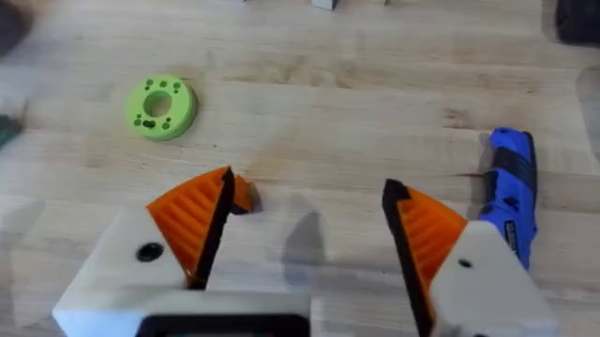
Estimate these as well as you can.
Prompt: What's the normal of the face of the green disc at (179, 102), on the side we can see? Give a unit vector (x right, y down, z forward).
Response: (-0.09, -0.26, -0.96)

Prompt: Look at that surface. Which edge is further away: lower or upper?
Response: upper

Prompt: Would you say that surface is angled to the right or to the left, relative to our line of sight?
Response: left

